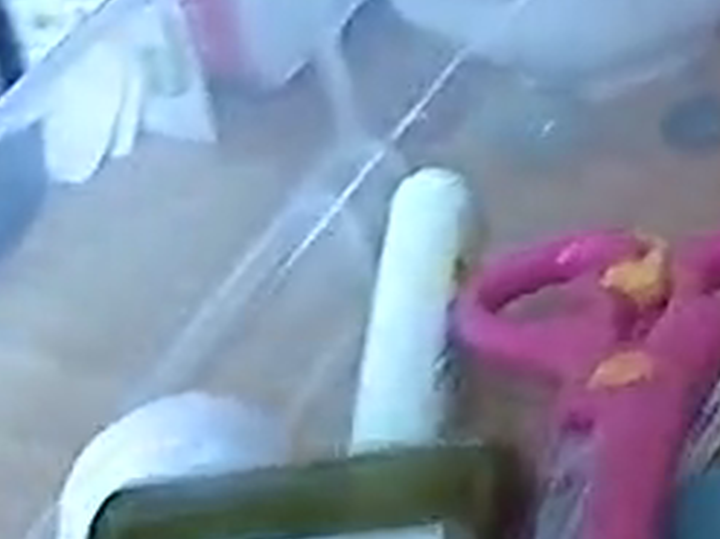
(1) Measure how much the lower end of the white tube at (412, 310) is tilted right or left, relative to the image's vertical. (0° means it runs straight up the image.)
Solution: left by 8 degrees
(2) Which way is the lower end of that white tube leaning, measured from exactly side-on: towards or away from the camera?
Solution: towards
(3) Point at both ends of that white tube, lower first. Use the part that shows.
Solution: (393, 453) and (434, 168)
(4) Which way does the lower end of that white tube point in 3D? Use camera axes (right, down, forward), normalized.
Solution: [-0.12, 0.64, -0.76]
